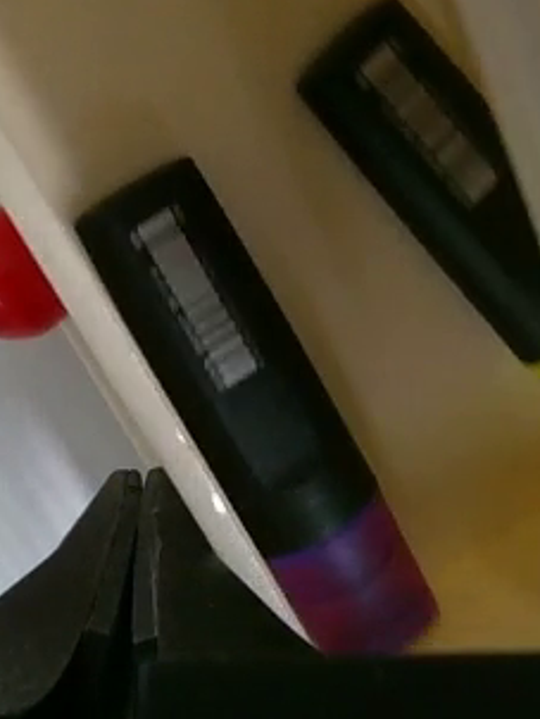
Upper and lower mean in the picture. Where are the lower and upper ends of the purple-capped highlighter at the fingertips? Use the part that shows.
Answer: (392, 653) and (125, 185)
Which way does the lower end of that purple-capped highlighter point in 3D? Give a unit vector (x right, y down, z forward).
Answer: (0.48, 0.86, 0.15)
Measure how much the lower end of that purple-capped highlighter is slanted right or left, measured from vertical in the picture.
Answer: 30 degrees right
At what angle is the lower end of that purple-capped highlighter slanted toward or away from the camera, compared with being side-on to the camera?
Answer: 12 degrees away
